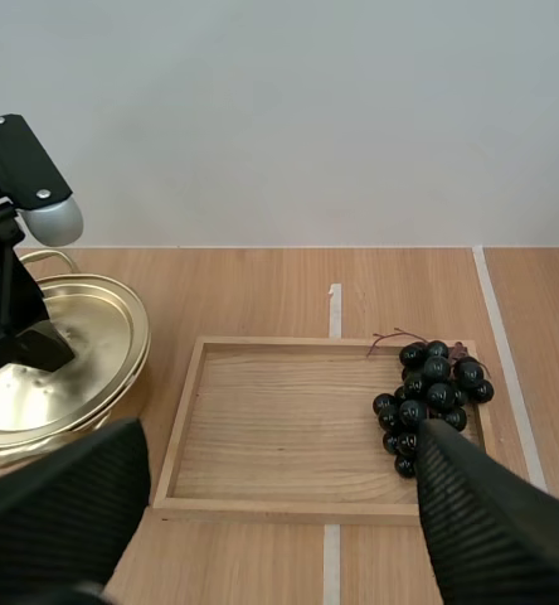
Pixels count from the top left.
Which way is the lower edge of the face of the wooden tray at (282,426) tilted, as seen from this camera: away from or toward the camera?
toward
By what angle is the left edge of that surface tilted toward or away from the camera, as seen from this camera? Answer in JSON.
{"direction": "away", "degrees": 7}
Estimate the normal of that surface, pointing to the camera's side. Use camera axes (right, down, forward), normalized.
[-0.10, -0.65, -0.75]
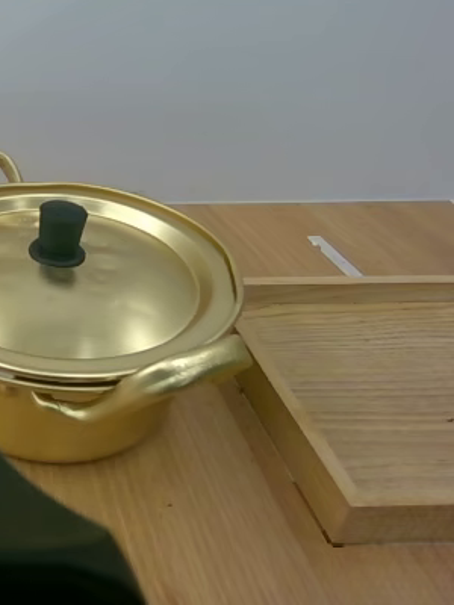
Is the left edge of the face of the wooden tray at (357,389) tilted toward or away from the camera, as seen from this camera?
toward
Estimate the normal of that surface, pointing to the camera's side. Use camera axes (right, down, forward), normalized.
[0.22, -0.81, -0.55]
